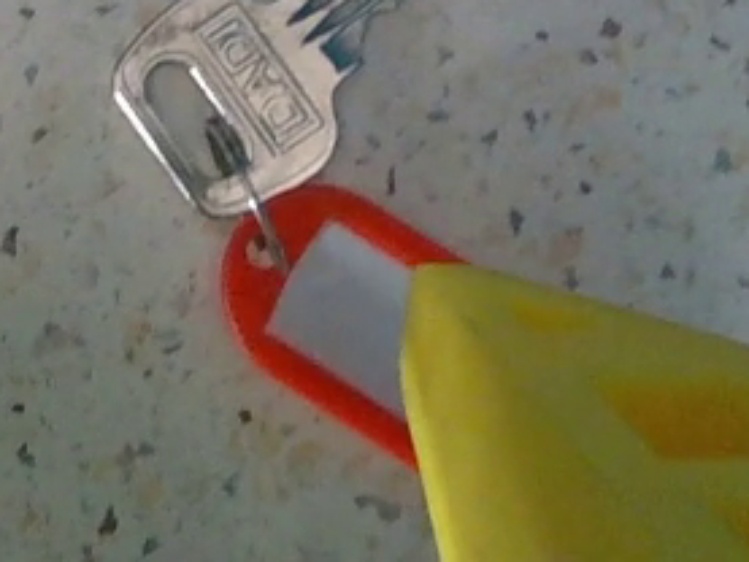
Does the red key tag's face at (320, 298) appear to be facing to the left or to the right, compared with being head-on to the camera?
right
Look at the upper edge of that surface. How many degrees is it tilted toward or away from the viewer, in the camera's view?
toward by 3°
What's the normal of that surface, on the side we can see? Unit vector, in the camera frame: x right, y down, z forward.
[0.26, 0.03, -0.97]
